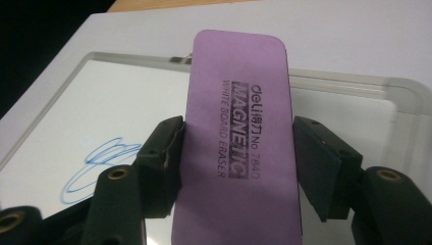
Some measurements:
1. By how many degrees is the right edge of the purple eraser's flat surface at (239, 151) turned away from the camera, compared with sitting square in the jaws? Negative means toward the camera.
-1
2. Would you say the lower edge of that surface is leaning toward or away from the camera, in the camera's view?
toward
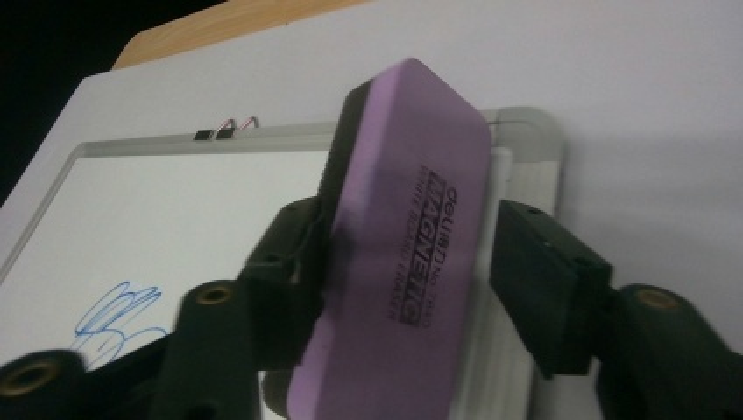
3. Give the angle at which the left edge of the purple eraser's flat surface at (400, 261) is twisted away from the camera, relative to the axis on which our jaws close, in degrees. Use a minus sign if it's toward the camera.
-37
